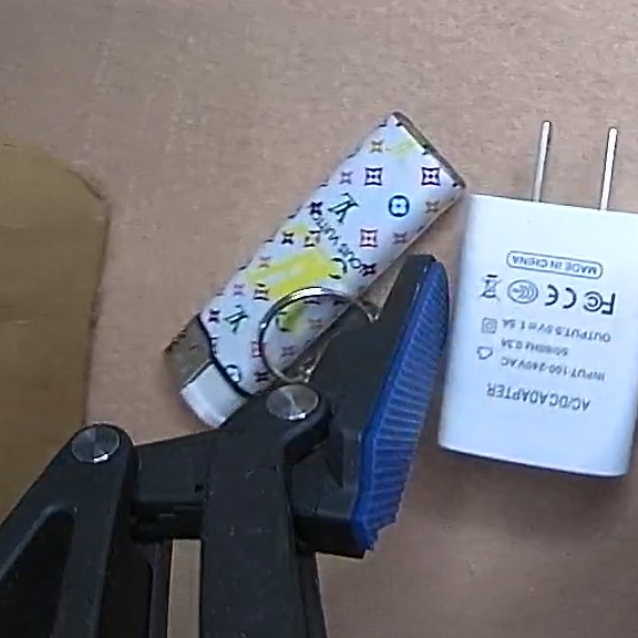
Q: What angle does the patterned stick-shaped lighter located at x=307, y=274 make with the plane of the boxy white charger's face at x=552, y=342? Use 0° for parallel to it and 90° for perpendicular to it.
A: 0 degrees.
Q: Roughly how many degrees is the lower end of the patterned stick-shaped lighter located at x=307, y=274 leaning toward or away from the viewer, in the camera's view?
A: 20 degrees away from the viewer.
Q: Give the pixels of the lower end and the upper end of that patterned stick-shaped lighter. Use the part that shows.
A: x=184, y=402 and x=433, y=147
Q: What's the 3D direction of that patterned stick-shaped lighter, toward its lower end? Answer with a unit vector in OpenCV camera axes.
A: x=-0.66, y=0.66, z=0.35
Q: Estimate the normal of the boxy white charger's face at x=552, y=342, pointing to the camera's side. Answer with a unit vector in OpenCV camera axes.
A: x=-0.43, y=0.04, z=-0.90
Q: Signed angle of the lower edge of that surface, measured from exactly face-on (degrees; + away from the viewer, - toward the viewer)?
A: 5
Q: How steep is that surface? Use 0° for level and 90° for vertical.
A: 2 degrees.
